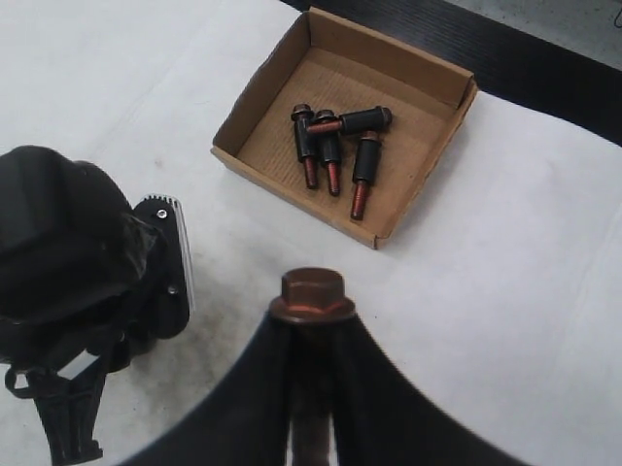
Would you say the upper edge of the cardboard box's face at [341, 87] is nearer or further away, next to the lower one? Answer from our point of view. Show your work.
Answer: Normal (right, down, forward): x=-0.12, y=-0.25, z=-0.96
Result: Further away
